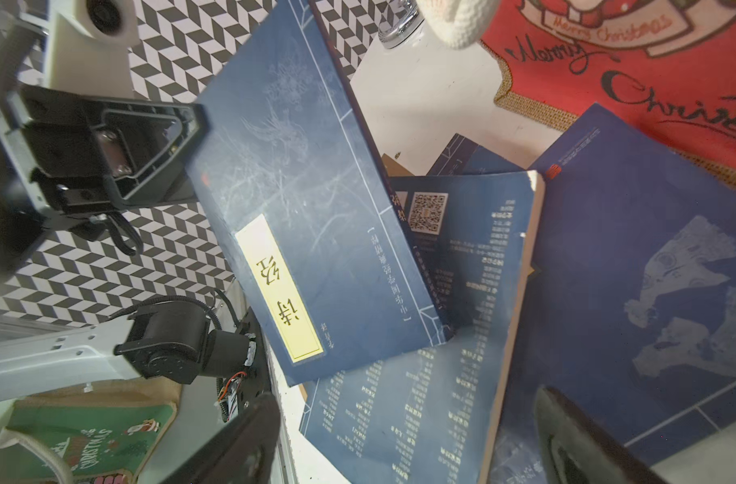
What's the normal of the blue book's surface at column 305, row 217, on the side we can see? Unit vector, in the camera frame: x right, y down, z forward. (-0.43, 0.20, -0.88)
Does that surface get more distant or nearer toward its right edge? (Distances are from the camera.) nearer
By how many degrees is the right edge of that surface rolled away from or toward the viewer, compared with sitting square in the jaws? 22 degrees toward the viewer
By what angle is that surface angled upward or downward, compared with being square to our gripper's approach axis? 13 degrees upward
